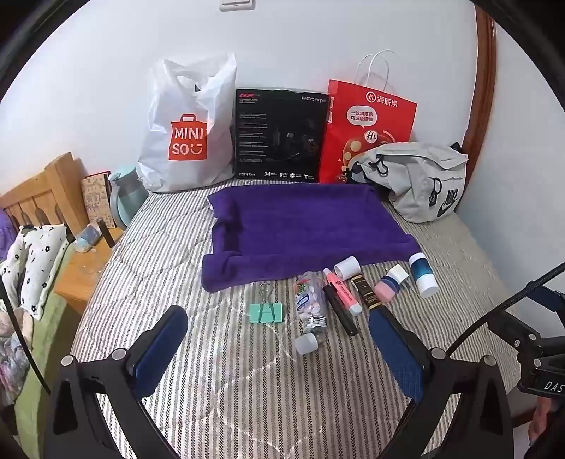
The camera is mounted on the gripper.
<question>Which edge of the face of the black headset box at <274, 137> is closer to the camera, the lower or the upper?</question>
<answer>Upper</answer>
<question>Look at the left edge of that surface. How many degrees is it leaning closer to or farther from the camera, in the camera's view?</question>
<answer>0 degrees</answer>
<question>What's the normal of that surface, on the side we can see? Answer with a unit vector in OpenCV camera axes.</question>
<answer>x=0.04, y=0.64, z=-0.77</answer>
